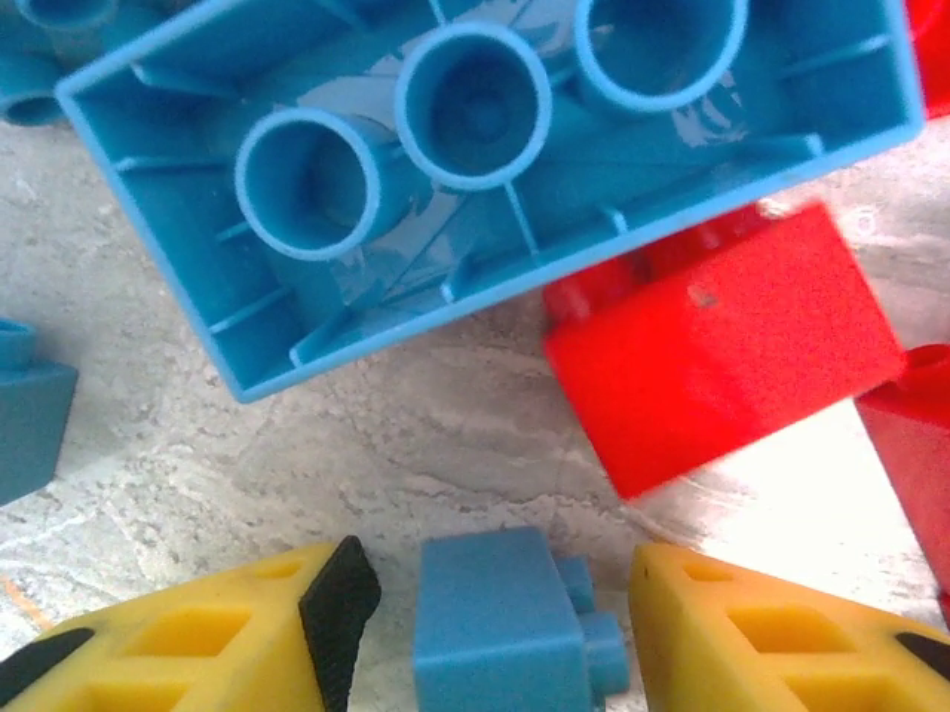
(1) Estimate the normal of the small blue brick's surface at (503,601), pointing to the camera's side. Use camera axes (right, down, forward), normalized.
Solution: x=-0.13, y=-0.99, z=-0.10
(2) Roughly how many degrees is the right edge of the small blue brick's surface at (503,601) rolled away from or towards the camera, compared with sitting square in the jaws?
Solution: 7 degrees towards
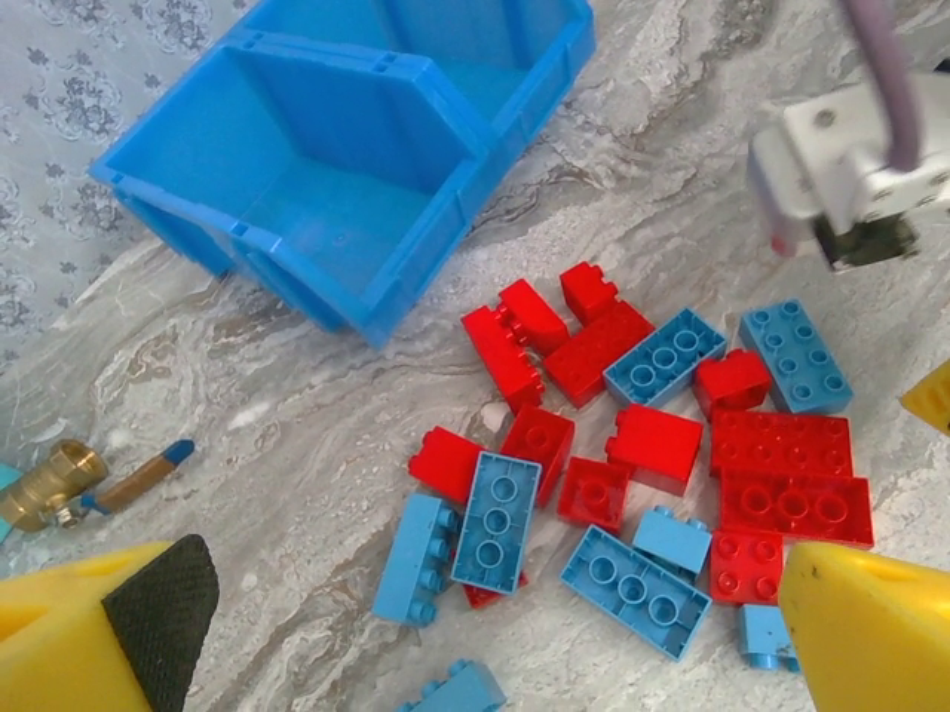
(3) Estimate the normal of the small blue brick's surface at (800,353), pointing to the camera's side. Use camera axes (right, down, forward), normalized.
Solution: x=-0.31, y=-0.47, z=-0.83
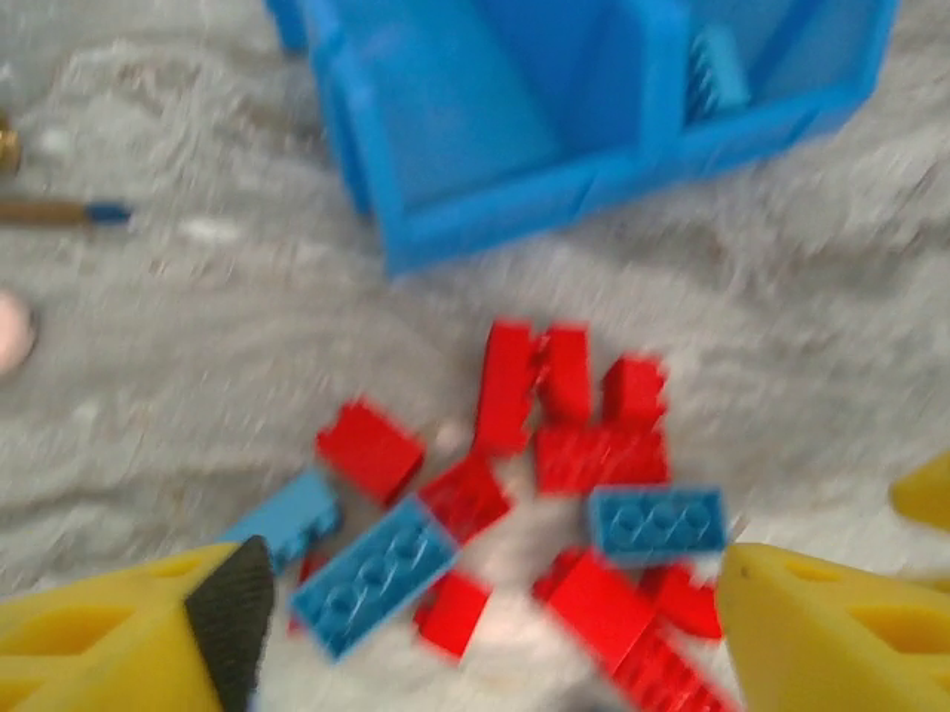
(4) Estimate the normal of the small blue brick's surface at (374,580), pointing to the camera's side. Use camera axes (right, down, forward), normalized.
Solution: x=0.02, y=-0.20, z=-0.98
